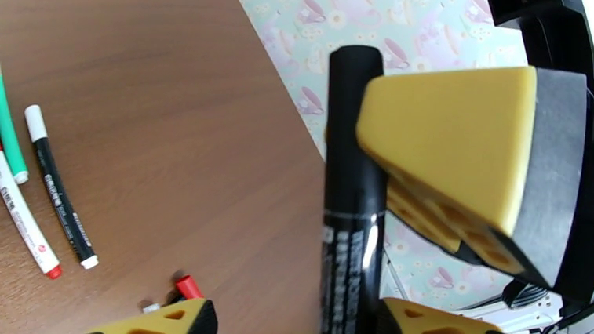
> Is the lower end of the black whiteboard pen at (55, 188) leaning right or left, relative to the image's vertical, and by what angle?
right by 21°
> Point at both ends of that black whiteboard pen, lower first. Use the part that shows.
(91, 267) and (30, 105)
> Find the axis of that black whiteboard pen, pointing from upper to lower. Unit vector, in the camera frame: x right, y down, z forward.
x=0.46, y=0.89, z=0.05
